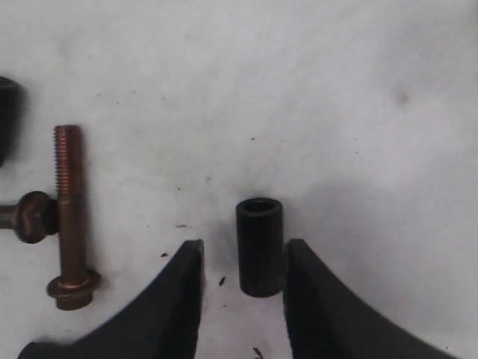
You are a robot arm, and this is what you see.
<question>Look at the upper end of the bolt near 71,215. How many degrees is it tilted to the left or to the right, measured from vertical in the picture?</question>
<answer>2 degrees left.</answer>
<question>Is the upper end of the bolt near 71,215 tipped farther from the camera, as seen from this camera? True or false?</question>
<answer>False.</answer>
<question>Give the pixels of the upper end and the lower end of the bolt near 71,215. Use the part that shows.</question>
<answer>68,125 and 75,309</answer>
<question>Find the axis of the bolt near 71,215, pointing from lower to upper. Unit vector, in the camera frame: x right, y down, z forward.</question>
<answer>(0.03, -0.98, -0.20)</answer>
